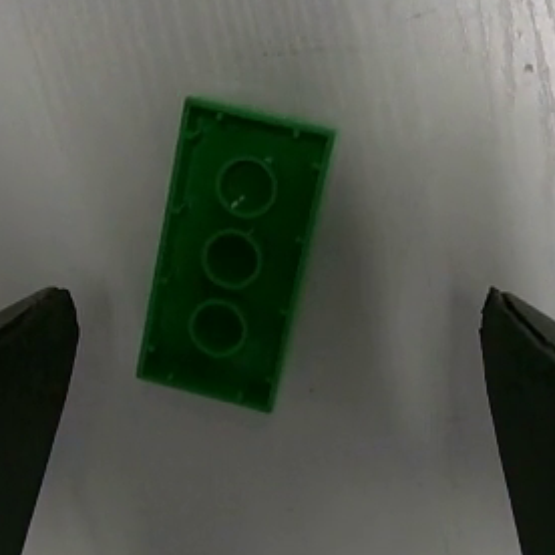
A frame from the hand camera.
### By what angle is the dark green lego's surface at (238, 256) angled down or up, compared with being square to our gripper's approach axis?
41 degrees up

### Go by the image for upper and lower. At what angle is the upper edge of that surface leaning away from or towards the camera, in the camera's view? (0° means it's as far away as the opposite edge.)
13 degrees towards the camera

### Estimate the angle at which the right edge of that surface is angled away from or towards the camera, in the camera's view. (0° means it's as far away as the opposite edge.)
15 degrees towards the camera

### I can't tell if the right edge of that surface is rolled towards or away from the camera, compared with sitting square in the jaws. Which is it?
Towards the camera

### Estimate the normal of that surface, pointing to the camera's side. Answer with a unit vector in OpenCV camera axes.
x=-0.21, y=0.23, z=-0.95

